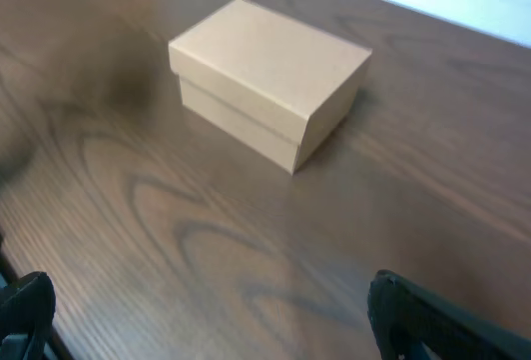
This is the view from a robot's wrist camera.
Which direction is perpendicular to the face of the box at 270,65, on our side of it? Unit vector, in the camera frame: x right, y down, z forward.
(0.08, -0.55, -0.83)
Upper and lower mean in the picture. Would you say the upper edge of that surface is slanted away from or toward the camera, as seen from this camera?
Away from the camera
